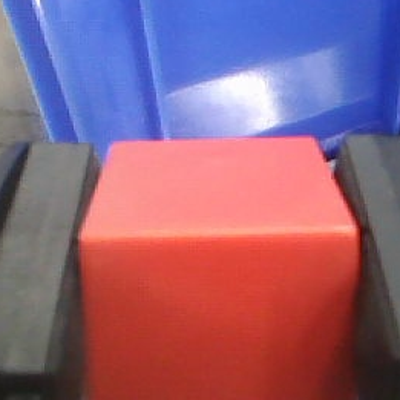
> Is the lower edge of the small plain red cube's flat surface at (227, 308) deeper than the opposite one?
Yes
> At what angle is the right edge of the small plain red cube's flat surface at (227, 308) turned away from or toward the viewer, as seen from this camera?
4° away
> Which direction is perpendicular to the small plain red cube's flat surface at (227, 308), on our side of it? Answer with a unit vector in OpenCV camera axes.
(0.02, 0.53, -0.85)
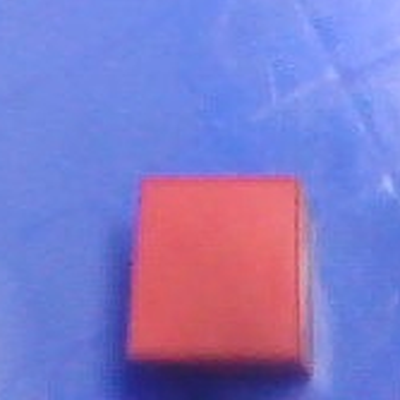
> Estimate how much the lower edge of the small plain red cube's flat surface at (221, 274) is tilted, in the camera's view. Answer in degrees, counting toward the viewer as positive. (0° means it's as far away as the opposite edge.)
6
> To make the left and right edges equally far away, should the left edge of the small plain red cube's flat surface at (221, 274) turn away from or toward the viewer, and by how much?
Turn it 7° toward the viewer
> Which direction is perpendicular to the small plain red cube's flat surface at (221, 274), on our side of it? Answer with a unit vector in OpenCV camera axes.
(-0.14, -0.16, -0.98)
